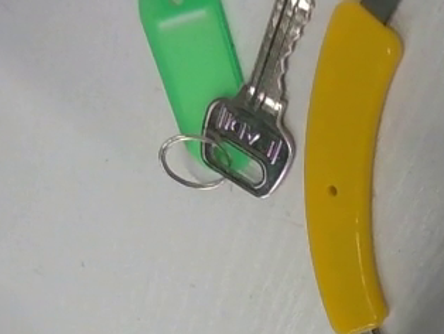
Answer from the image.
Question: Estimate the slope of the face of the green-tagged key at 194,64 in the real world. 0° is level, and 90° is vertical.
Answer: 5°.

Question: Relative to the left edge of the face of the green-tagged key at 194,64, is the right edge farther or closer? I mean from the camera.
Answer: Closer.

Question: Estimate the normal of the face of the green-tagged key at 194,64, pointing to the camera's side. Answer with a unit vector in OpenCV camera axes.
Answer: x=-0.57, y=0.19, z=-0.80

